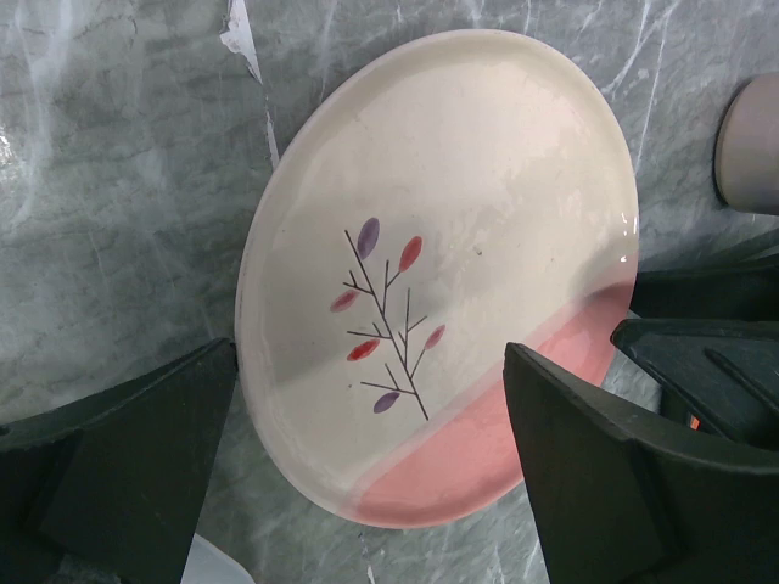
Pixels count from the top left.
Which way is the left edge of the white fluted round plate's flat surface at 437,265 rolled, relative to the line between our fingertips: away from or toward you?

toward me

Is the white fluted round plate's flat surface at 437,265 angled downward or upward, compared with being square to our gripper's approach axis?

upward

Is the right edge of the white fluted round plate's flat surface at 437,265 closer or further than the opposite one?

further

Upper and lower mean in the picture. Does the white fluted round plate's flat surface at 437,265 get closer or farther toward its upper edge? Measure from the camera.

closer

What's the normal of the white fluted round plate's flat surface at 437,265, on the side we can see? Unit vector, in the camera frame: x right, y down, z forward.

(0.52, 0.23, -0.82)

